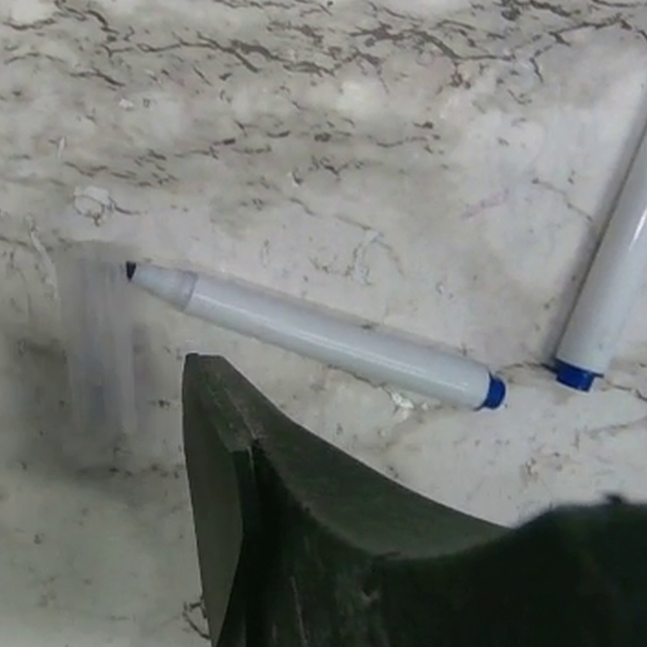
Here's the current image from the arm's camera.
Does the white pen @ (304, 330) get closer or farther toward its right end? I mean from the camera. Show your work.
Ends: right (503, 398); left (125, 270)
Axis, left to right (right, down, forward): x=0.89, y=0.31, z=0.34
Result: farther
